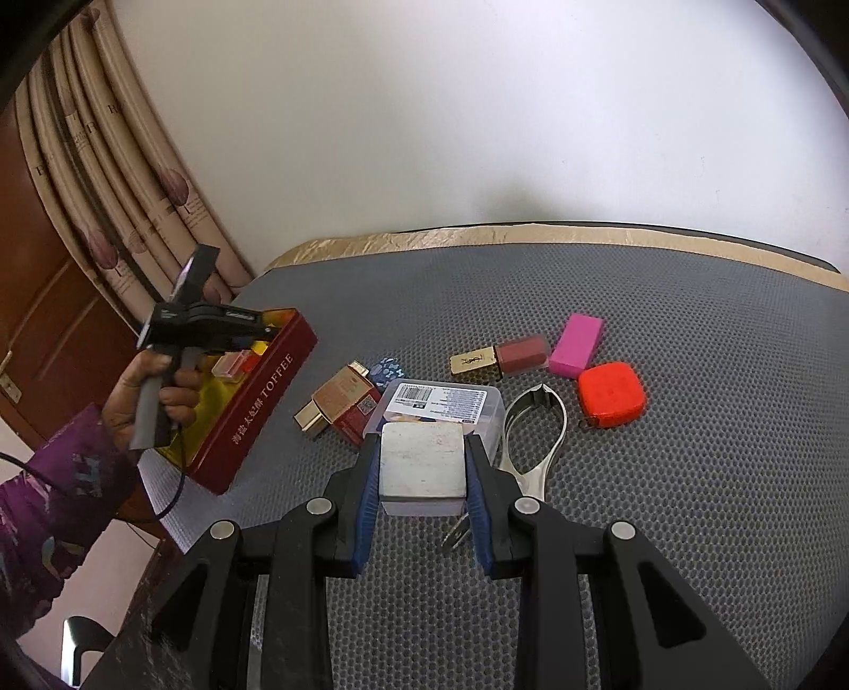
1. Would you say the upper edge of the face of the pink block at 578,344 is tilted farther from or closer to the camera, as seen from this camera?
farther from the camera
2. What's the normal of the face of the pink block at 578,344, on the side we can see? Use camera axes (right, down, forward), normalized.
x=-0.31, y=-0.69, z=-0.65
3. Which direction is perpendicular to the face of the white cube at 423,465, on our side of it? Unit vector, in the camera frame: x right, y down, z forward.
x=-0.07, y=-0.65, z=-0.76
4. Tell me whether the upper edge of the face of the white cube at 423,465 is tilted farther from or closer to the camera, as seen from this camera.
farther from the camera
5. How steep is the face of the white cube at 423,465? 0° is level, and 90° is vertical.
17°
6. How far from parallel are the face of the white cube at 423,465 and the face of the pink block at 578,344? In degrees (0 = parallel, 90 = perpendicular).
15°
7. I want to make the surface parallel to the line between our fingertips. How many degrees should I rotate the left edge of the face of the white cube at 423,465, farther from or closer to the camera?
turn it 4° closer to the camera
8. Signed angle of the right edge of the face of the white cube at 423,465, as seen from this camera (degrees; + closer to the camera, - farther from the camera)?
4
